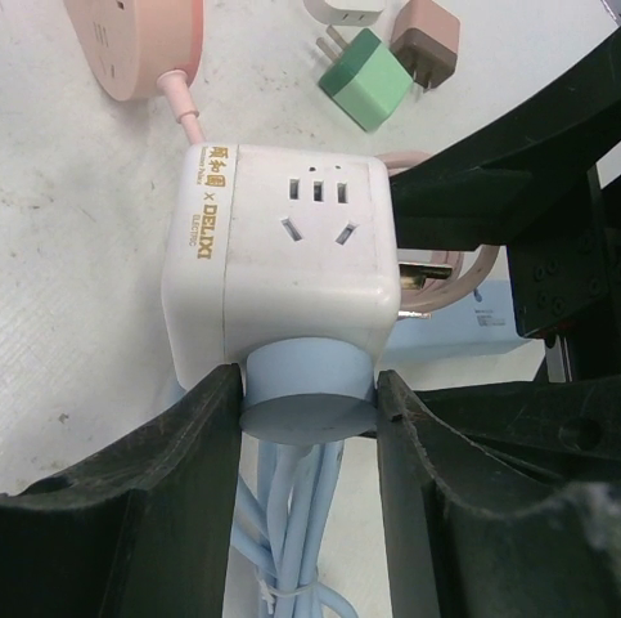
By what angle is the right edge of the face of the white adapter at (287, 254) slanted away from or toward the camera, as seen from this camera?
5 degrees away
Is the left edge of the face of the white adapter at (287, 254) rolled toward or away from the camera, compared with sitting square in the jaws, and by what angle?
8 degrees toward
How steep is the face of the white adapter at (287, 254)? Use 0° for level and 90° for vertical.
29 degrees
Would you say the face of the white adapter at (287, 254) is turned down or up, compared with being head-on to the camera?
Up
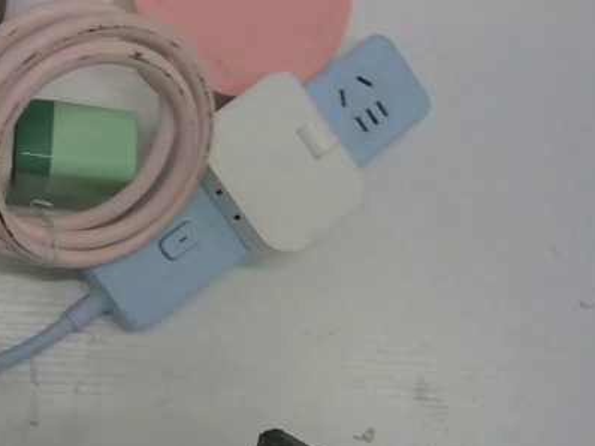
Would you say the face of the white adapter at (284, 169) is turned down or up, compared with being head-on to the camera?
Up
